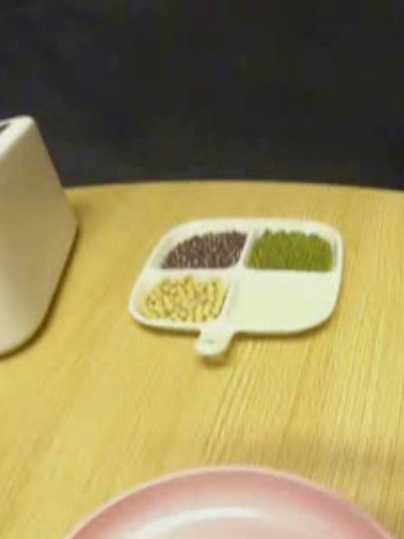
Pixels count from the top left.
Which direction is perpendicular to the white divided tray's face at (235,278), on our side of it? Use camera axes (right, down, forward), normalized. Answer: [-0.17, -0.81, -0.56]
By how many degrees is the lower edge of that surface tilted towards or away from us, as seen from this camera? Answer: 54 deg towards.
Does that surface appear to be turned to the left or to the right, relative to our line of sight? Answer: Left.
